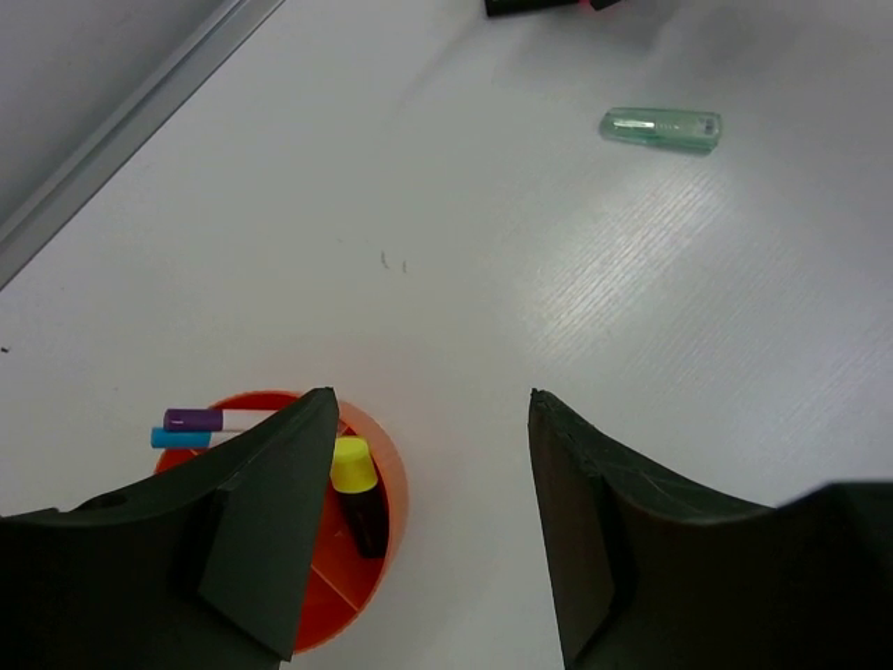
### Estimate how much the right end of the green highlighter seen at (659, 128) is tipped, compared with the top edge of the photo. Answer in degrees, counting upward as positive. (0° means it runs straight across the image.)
-7

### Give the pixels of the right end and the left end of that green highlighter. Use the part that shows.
(720, 135) and (601, 121)

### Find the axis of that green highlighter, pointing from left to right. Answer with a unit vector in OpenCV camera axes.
(0.98, 0.15, -0.10)

